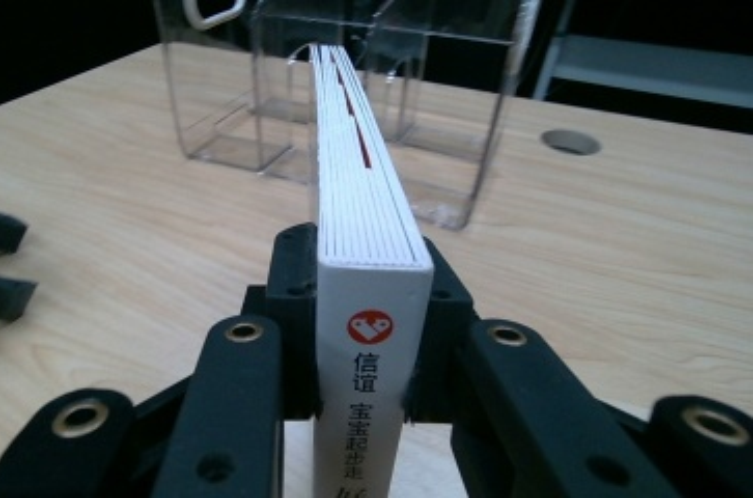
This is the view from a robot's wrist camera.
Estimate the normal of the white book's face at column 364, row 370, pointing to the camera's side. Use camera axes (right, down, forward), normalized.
(0.12, 0.48, -0.87)
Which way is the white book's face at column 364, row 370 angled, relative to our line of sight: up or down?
Down
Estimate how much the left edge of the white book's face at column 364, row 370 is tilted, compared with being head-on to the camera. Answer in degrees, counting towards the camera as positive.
7
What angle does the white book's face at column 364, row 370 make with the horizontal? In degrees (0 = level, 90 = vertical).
79°
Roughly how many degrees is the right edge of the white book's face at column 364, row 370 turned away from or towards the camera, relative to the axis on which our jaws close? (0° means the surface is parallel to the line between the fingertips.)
0°
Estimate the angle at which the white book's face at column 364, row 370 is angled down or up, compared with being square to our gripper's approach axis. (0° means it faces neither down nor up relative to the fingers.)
11° down
